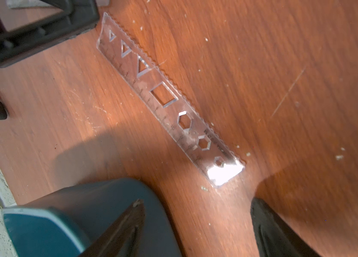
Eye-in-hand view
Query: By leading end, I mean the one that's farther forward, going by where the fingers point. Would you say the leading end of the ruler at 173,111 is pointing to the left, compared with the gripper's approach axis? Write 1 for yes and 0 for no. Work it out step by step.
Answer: Ends: upper 95,20; lower 232,180
Axis, lower to upper (right, down, forward): x=-0.65, y=-0.73, z=0.22
Fingers: x=0.14, y=-0.45, z=0.88
Result: 1
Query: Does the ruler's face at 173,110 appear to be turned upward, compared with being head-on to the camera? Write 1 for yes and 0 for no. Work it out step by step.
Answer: Normal (right, down, forward): x=-0.53, y=0.22, z=-0.82
Result: 0
